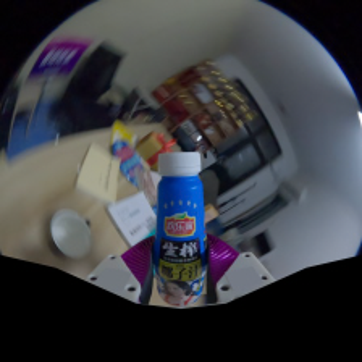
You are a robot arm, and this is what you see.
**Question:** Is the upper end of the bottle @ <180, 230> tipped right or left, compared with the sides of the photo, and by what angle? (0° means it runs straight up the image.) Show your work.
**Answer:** Ends: upper <182, 152>; lower <179, 306>
Result: 1 deg right

